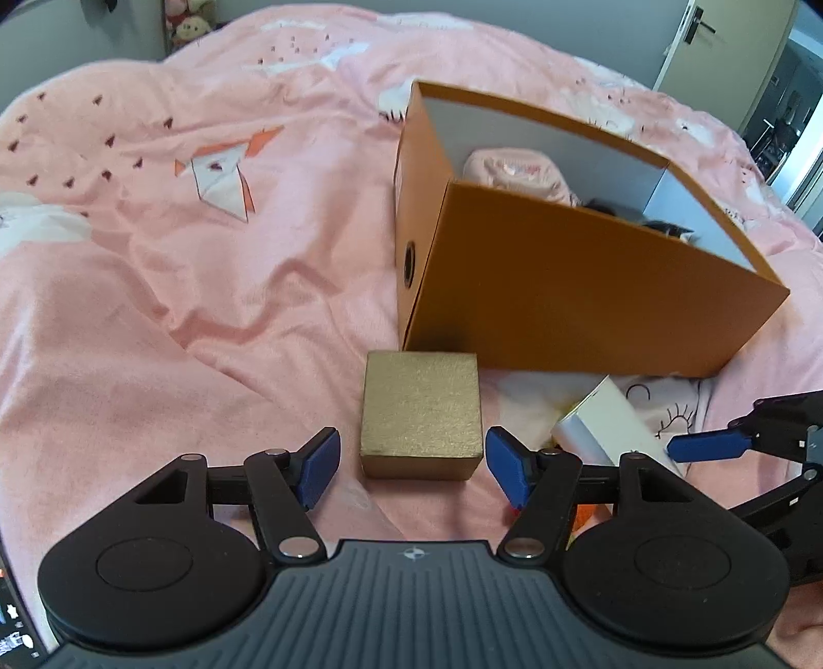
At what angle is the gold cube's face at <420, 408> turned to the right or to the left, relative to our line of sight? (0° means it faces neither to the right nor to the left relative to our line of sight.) to the right by 4°
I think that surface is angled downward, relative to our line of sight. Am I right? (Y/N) N
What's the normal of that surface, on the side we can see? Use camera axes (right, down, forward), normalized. x=0.05, y=-0.55, z=-0.84
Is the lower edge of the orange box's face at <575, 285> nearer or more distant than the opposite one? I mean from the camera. more distant
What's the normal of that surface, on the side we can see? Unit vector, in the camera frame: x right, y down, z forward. x=0.04, y=0.76, z=-0.65
